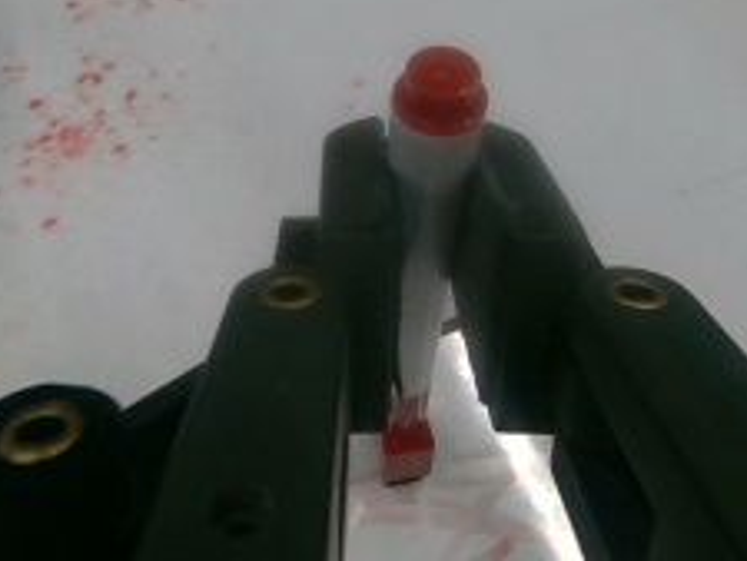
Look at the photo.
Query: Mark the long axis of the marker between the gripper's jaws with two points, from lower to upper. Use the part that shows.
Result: x=408, y=485 and x=441, y=47
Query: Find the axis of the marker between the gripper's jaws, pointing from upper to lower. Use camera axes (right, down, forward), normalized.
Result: [-0.01, 0.66, 0.75]
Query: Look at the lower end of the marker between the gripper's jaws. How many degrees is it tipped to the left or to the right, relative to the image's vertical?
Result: 4 deg left.
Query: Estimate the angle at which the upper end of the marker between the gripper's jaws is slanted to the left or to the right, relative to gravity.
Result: 7 deg left.
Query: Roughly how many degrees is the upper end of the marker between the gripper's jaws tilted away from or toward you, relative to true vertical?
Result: 8 deg away.
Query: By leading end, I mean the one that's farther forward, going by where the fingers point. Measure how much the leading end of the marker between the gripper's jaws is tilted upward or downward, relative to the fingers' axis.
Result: 68 deg down.
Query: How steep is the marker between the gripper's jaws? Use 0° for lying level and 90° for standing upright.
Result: 79 deg.
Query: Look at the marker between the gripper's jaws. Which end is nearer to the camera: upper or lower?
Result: Upper.
